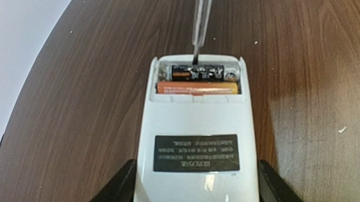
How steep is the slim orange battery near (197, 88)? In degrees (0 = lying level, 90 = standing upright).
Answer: 26 deg
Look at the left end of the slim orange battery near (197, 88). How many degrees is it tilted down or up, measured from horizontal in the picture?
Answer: 2 deg up
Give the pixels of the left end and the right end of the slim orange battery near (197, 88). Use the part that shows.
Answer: (157, 86) and (238, 89)
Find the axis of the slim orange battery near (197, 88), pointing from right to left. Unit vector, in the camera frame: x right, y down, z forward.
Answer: x=-1.00, y=-0.04, z=0.08
